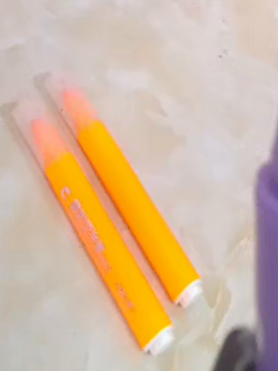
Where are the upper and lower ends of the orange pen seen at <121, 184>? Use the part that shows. <52, 69> and <192, 301>
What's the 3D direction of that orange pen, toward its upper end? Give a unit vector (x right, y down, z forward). x=-0.53, y=-0.77, z=0.34
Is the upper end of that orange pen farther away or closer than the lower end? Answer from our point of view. farther away
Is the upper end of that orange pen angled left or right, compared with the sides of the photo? left
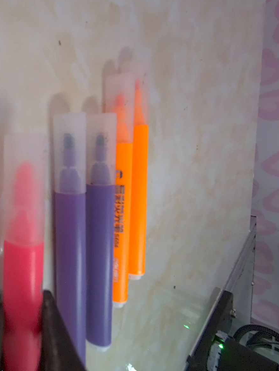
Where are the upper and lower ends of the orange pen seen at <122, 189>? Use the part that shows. <124, 73> and <120, 307>
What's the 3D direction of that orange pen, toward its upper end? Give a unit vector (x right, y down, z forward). x=0.03, y=-0.99, z=-0.11
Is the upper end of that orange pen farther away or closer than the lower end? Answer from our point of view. closer
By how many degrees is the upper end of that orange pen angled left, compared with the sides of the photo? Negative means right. -1
